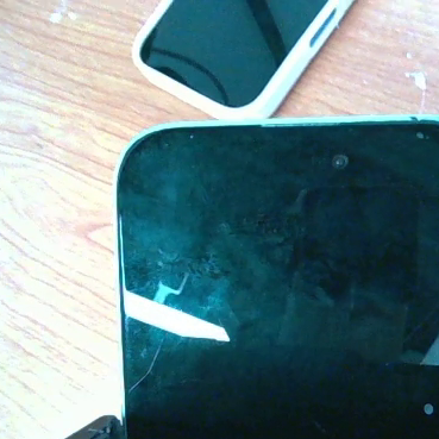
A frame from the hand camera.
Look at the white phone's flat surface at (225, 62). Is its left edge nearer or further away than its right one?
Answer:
Further away.
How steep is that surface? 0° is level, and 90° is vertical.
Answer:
1 degree.
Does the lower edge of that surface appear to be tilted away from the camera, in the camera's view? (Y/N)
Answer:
N
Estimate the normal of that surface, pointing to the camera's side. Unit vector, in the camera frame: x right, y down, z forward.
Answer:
x=-0.38, y=-0.35, z=-0.85
